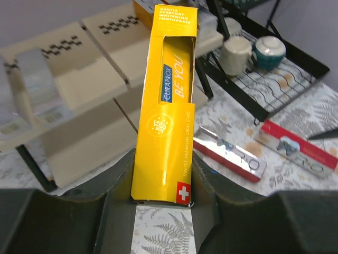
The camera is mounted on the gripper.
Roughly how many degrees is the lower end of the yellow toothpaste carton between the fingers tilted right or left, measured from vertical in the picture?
5 degrees left
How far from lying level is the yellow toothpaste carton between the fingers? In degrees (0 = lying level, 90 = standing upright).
4 degrees
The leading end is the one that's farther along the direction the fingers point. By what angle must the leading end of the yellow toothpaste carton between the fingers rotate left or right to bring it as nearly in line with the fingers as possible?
turn it 4 degrees left
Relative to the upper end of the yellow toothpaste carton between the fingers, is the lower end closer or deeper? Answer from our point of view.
closer
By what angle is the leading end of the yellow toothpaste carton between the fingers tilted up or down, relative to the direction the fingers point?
13 degrees up
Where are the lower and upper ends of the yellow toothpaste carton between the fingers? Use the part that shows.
column 159, row 202 and column 177, row 6
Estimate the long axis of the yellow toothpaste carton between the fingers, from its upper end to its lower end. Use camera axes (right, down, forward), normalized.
x=-0.07, y=0.89, z=-0.46
